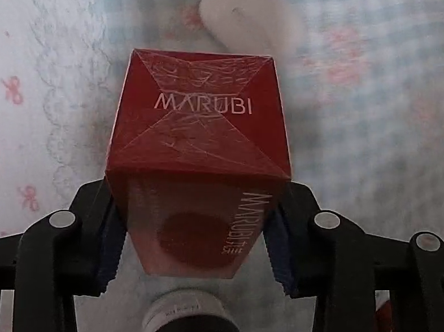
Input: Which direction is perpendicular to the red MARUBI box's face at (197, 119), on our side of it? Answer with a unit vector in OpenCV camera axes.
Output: [0.11, -0.53, -0.84]
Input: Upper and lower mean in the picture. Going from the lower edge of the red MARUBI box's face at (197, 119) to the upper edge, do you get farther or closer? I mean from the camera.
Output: farther
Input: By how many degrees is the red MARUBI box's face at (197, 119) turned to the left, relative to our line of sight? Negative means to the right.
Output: -4
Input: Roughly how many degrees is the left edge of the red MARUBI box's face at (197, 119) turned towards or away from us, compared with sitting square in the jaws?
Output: towards us by 2 degrees
